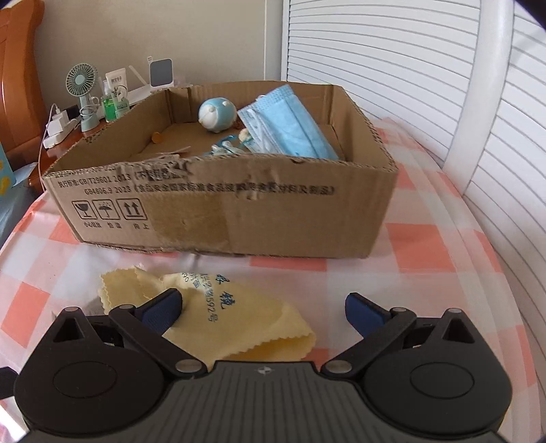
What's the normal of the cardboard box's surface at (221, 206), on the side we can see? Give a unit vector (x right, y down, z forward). [-0.06, 0.68, -0.73]
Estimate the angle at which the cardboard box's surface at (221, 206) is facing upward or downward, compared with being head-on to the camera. 41 degrees down
